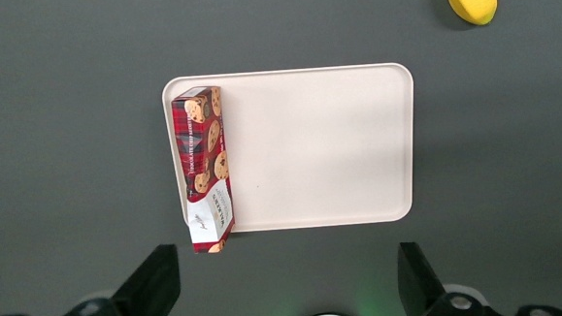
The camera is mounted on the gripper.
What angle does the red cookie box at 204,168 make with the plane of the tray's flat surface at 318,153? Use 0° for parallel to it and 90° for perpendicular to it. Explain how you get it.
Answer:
Ends: upper 192,87; lower 216,251
Axis, lower to upper (right, down, forward): (-0.07, -0.91, -0.41)
Other normal: (-0.07, 0.36, -0.93)
Result: 3 degrees
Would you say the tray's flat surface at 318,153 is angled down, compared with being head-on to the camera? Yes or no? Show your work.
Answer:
Normal (right, down, forward): (-0.07, 0.36, -0.93)
Result: yes
